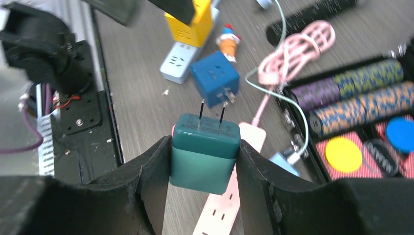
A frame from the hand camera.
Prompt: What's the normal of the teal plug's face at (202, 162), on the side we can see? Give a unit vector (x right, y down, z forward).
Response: (-0.12, 0.44, -0.89)

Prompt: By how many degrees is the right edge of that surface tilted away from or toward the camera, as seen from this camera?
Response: 10 deg toward

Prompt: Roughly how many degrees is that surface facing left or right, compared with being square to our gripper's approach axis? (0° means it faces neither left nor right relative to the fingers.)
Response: 7 deg left

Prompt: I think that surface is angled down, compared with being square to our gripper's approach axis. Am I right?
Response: nope

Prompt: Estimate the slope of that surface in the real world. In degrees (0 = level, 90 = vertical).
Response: 48 deg

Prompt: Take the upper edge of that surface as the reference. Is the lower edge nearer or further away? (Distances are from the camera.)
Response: further away

